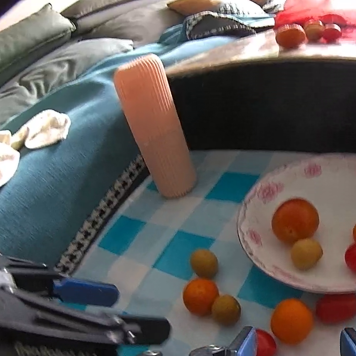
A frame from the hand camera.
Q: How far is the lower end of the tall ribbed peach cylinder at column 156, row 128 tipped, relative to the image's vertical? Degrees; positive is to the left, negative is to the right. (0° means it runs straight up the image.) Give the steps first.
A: Ends: lower column 184, row 195; upper column 133, row 60
Result: -21
